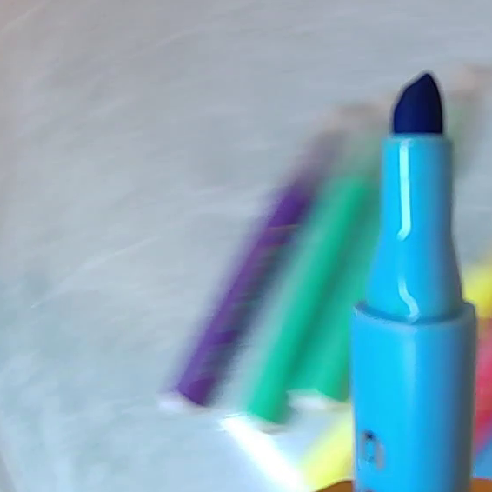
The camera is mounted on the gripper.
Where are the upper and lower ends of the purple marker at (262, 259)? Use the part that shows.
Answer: (351, 101) and (180, 416)
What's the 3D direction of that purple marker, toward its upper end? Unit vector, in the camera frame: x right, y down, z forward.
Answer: [0.49, -0.87, 0.10]
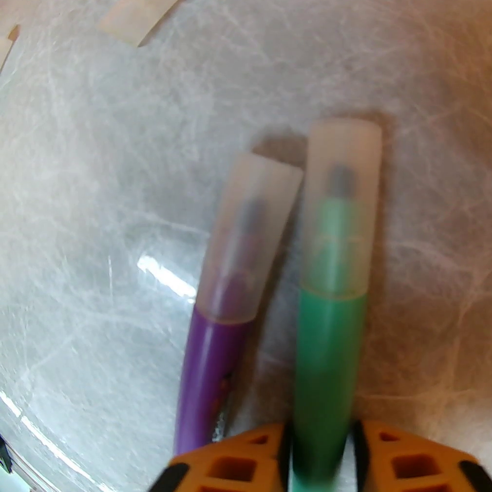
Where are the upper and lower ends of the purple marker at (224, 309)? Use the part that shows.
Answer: (273, 159) and (189, 458)
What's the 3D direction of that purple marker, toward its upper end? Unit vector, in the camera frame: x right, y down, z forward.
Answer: [0.31, -0.95, -0.08]
